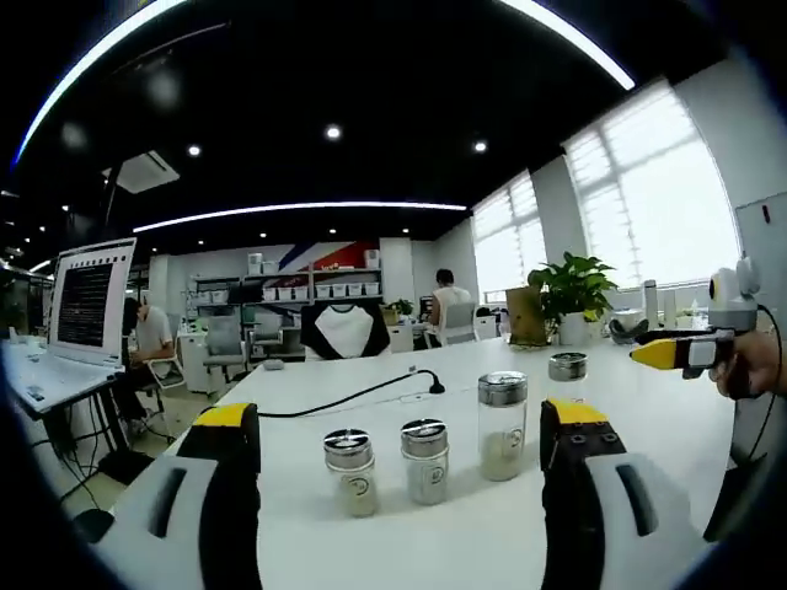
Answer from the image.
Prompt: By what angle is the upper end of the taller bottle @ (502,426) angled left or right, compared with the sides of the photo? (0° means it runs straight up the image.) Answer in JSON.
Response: {"direction": "right", "degrees": 1}

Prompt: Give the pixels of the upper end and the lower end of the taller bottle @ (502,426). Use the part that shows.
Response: (501,371) and (499,481)

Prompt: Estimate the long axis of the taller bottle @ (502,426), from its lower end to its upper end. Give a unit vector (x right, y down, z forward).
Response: x=-0.09, y=-0.99, z=0.10

